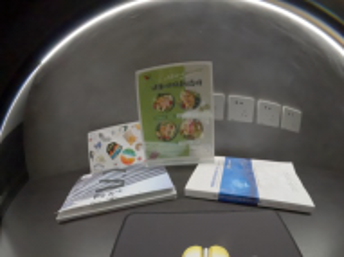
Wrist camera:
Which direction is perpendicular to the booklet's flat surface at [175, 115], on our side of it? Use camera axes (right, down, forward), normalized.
[-0.14, 0.14, -0.98]
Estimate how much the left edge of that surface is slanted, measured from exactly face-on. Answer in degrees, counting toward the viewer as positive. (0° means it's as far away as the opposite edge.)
-7
